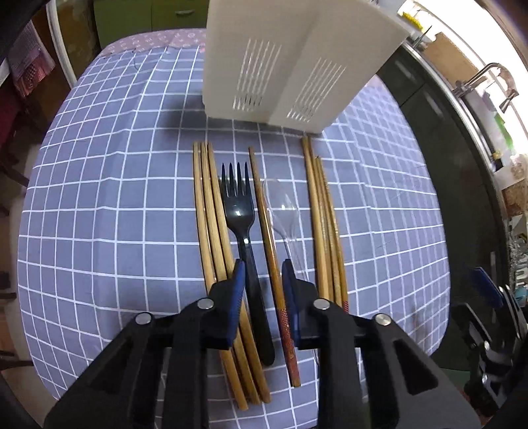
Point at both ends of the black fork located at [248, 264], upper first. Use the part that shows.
[232, 162] and [268, 365]

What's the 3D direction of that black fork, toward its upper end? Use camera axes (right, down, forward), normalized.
(-0.18, -0.94, 0.28)

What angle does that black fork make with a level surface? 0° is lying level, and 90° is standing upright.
2 degrees

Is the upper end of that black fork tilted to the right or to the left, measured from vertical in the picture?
Left

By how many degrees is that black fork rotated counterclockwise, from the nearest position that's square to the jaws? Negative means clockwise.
12

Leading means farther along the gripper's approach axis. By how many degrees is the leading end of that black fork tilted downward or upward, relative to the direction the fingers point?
Up by 59 degrees

